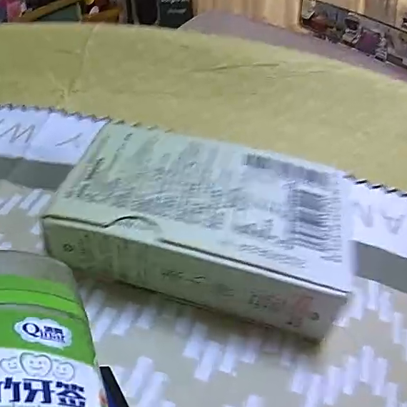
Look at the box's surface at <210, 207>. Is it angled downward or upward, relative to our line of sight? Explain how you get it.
Normal (right, down, forward): x=0.02, y=-0.75, z=-0.66
Result: upward
